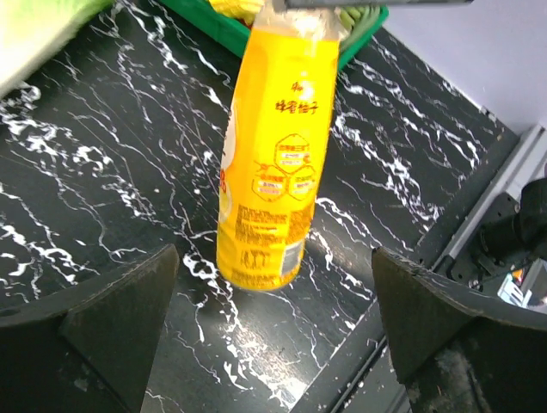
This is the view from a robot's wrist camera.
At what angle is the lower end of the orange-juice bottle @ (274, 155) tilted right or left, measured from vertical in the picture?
10 degrees left

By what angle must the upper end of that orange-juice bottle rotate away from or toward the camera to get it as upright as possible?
turn it 35 degrees toward the camera

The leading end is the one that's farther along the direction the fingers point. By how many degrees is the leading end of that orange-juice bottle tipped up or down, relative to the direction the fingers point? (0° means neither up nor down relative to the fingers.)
70 degrees up

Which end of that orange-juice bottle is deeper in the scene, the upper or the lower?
lower

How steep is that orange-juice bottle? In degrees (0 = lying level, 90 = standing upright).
53 degrees

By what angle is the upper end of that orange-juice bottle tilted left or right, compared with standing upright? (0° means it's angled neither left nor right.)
16 degrees left

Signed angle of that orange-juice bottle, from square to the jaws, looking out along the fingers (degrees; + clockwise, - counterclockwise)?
10

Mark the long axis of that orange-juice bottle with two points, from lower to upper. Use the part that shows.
(250, 289) and (301, 4)

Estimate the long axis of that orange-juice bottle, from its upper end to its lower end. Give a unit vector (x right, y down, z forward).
[-0.16, 0.86, 0.48]

